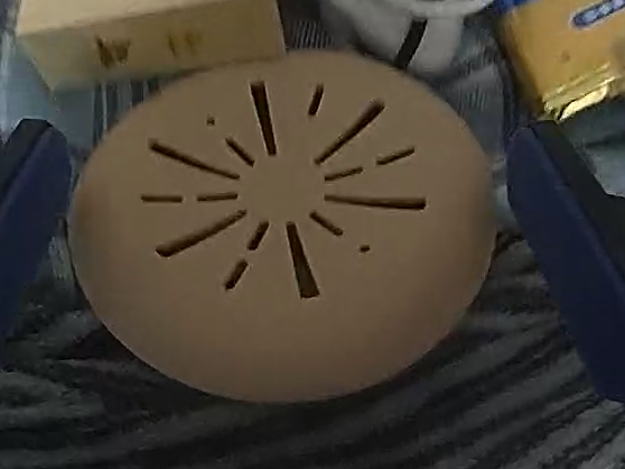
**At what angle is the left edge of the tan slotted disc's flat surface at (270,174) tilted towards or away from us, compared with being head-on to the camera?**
7 degrees away

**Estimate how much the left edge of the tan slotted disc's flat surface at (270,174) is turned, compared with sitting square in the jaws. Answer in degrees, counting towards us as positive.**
-5

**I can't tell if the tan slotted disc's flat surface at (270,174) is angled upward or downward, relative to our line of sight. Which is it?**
up

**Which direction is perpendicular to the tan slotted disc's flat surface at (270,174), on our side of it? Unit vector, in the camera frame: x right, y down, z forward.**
(-0.05, -0.49, -0.87)

